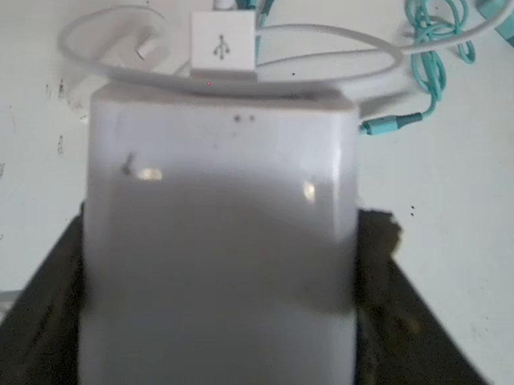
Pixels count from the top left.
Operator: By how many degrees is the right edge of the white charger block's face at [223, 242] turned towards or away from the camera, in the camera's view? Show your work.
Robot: Normal (right, down, forward): [0.08, 0.37, -0.93]
Result: away from the camera by 1 deg
